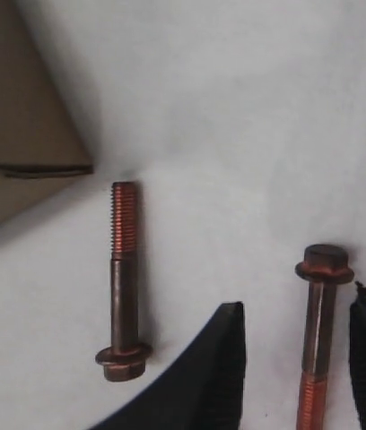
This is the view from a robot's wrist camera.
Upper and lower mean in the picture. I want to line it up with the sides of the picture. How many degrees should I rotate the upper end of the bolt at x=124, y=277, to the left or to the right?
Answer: Turn it left by 1°.
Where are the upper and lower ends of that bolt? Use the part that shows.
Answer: x=125, y=182 and x=123, y=381
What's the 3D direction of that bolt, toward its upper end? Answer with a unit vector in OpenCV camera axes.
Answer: (0.00, -1.00, 0.00)
